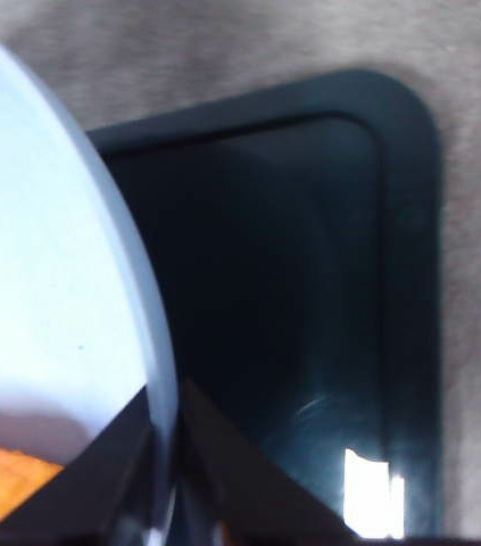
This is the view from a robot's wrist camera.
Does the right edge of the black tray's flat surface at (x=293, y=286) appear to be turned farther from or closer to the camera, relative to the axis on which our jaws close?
Closer
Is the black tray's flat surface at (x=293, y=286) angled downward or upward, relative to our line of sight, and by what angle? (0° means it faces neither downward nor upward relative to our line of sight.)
1° down
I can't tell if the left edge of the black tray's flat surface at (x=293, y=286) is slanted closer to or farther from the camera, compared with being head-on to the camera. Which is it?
Farther
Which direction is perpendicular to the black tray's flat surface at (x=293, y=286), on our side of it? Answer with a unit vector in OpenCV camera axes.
[-0.44, 0.00, -0.90]
